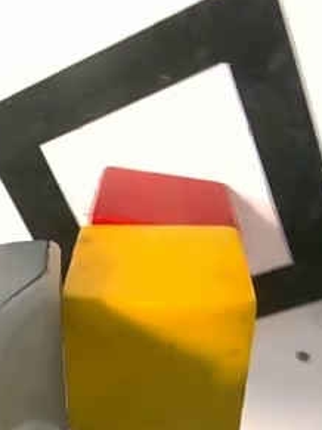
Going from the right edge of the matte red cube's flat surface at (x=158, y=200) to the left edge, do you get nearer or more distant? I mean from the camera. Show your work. Normal (right, down, forward): x=0.17, y=-0.91, z=-0.39
Result: Nearer
